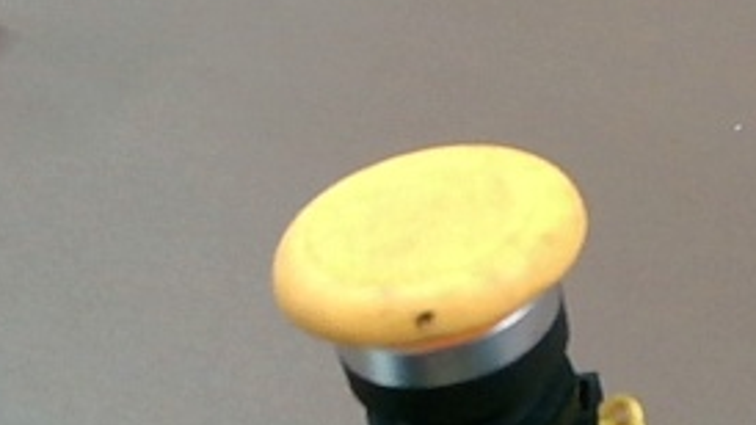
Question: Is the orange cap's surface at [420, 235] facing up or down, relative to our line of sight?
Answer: up

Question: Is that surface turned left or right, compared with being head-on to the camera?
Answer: left

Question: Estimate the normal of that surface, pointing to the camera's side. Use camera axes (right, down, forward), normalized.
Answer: (-0.22, -0.80, -0.57)

